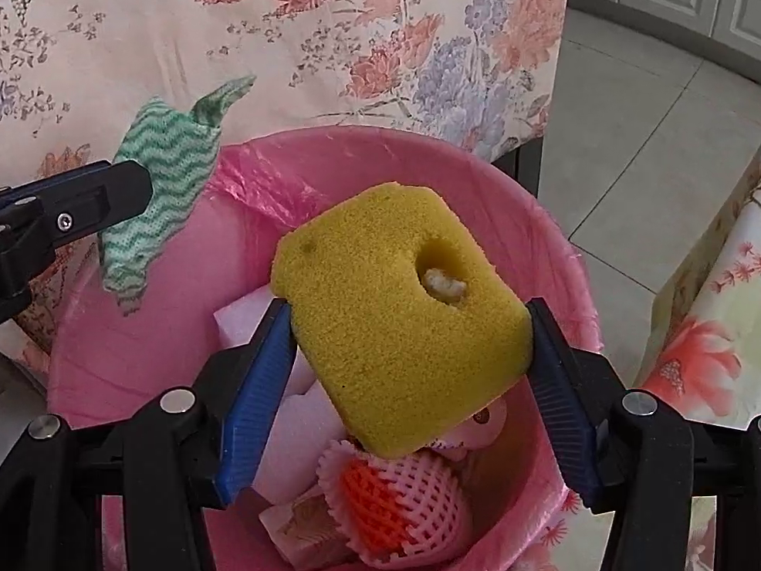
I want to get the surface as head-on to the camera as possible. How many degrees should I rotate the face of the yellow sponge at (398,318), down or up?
Turn it 23° down.
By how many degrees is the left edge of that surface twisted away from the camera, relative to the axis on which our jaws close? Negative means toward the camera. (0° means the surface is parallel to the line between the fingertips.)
5
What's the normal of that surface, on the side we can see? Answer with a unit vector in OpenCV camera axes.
x=-0.12, y=-0.45, z=-0.89
